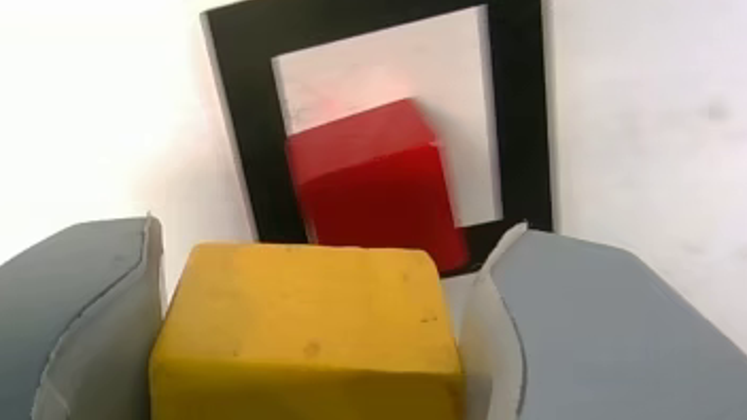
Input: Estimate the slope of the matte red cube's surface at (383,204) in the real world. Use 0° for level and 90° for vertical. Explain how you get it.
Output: Normal (right, down, forward): [0.15, 0.37, -0.92]
Up: [0.15, 0.40, -0.91]
Result: 2°.
